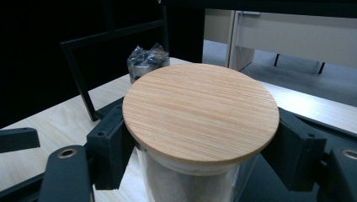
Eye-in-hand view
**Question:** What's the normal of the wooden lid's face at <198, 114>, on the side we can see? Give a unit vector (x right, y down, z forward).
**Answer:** x=0.03, y=-0.77, z=-0.63

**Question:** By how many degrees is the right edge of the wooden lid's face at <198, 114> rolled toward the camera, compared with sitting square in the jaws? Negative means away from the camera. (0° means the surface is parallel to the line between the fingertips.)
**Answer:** -1

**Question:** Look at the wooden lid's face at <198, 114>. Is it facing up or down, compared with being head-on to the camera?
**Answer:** up

